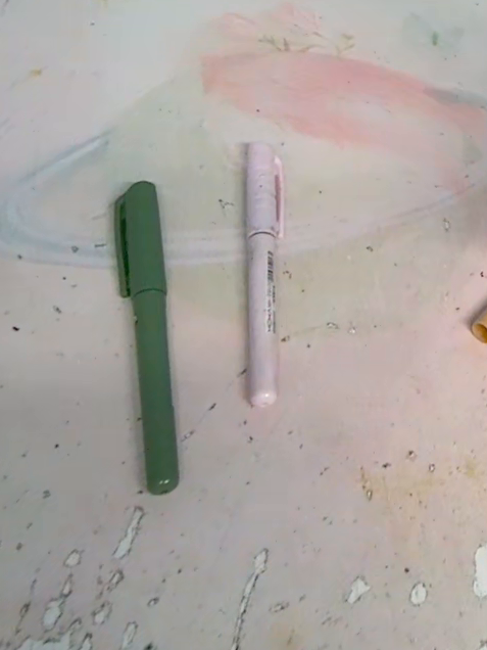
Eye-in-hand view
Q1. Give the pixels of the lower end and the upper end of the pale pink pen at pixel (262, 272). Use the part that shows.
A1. (259, 406) and (266, 142)

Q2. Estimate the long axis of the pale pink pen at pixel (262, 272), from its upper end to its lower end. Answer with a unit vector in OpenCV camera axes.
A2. [0.01, 0.85, -0.52]

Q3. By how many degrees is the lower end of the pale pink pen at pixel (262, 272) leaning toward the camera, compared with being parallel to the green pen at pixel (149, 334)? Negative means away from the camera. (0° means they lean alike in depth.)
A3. 1

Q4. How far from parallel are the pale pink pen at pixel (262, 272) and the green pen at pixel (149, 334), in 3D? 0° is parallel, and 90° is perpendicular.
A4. 10°.

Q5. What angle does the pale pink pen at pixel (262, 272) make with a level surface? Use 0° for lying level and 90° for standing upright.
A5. 0°.

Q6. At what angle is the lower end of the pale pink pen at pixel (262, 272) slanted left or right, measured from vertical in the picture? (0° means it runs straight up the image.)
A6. 1° left.

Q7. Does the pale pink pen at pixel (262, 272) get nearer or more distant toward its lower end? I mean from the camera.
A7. Nearer.

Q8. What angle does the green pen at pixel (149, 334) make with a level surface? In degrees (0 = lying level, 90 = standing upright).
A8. 0°.

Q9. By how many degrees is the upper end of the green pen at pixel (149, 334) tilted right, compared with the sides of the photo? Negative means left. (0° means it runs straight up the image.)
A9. -6

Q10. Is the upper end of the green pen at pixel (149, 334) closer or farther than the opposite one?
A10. Farther.

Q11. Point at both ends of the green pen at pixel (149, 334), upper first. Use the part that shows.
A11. (133, 181) and (167, 492)

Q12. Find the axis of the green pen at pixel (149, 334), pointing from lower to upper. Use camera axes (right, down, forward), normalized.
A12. [-0.18, -0.84, 0.51]

